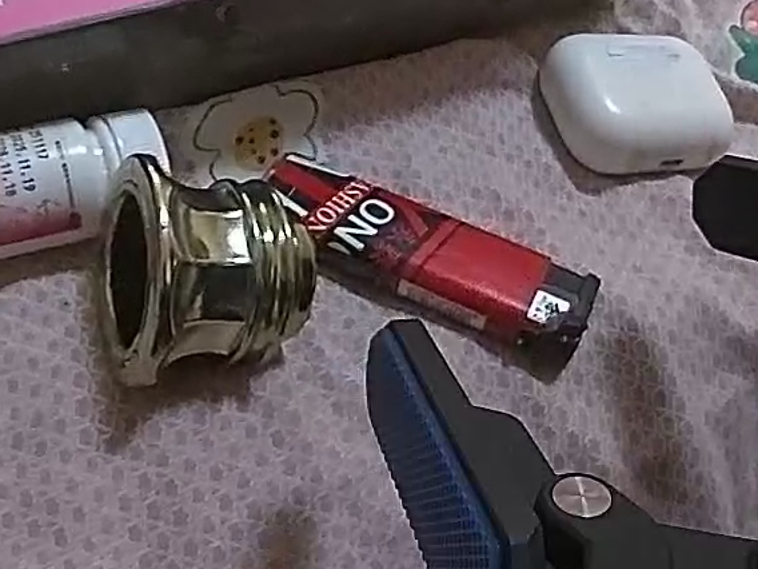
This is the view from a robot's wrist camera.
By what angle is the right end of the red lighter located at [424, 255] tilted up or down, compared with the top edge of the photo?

down by 28°

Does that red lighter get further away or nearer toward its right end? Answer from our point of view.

nearer

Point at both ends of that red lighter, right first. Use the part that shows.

[581, 338] and [267, 171]

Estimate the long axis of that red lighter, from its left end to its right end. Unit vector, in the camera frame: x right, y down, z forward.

(0.85, 0.48, -0.21)

